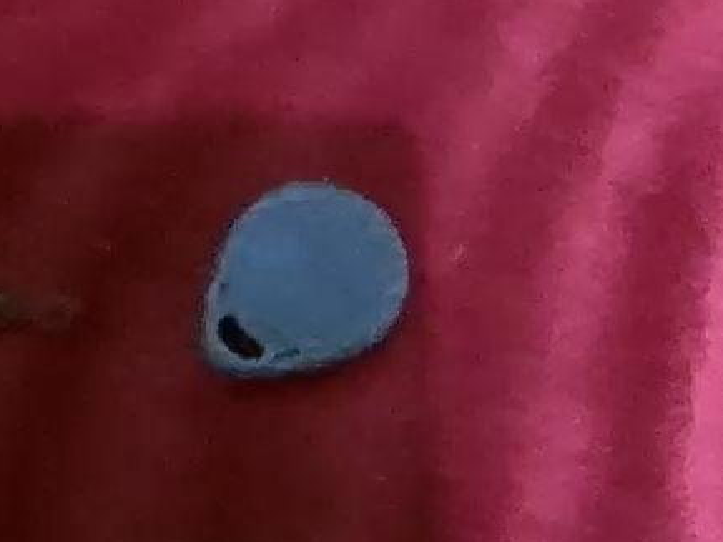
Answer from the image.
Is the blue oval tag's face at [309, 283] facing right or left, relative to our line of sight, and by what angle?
Right by 4 degrees.
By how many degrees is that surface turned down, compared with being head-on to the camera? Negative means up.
-19
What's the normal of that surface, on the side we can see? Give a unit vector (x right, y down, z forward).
(0.12, -0.34, -0.93)
